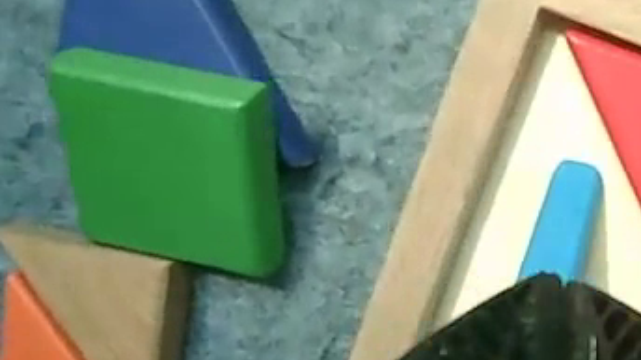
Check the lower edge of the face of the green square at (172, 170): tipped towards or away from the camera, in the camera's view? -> away
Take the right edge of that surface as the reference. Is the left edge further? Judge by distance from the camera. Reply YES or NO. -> YES
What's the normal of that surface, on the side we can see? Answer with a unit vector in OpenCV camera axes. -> x=-0.45, y=0.47, z=-0.76
